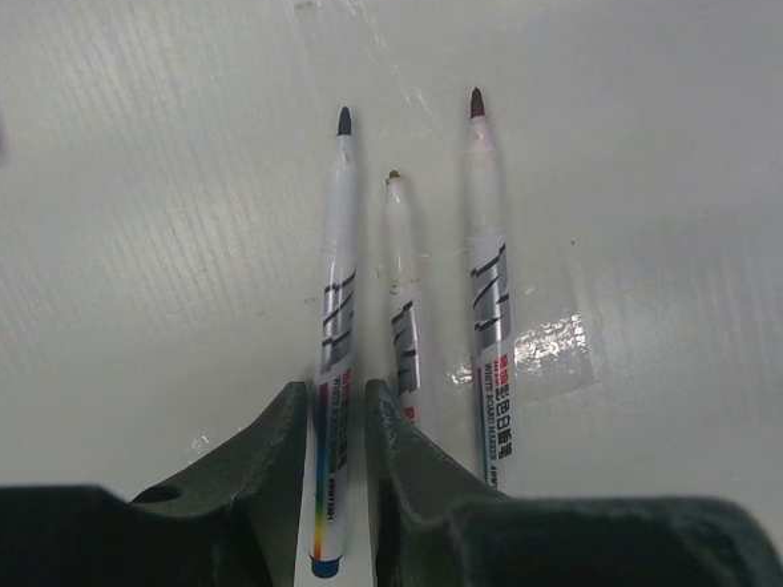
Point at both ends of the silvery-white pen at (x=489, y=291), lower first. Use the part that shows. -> (x=499, y=492) and (x=478, y=89)
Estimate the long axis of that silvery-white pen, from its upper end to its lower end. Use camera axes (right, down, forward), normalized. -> x=0.09, y=0.98, z=0.16
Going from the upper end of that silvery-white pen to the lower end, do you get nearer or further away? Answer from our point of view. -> further away
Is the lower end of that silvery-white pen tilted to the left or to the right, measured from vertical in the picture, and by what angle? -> 3 deg to the right
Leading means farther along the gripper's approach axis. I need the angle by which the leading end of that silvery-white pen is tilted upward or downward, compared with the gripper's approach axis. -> 53 deg upward
